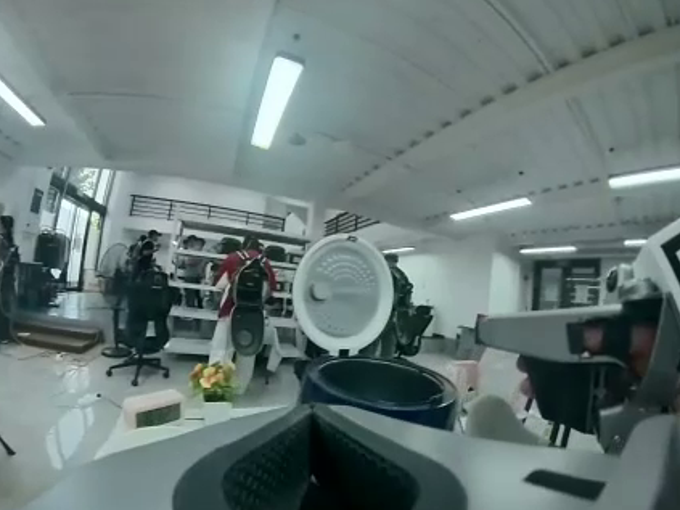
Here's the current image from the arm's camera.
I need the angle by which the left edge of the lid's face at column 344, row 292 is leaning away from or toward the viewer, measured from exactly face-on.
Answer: Toward by 33°.
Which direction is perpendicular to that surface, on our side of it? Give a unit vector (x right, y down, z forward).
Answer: [0.53, -0.11, -0.84]
